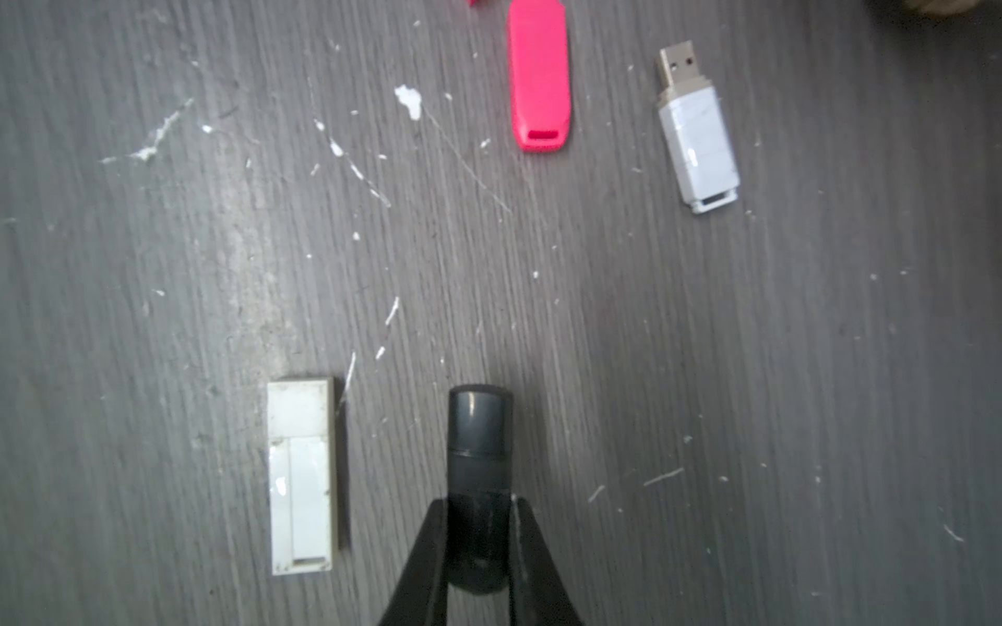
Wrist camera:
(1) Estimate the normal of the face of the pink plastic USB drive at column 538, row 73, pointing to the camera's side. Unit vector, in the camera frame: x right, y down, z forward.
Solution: (0.19, 0.05, -0.98)
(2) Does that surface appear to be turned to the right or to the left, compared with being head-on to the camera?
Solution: right
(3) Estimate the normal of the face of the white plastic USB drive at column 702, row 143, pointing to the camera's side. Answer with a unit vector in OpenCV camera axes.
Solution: (0.13, 0.08, -0.99)
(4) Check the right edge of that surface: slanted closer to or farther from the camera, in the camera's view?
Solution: farther
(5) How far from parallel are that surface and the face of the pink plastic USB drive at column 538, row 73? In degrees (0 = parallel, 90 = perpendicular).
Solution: 4°
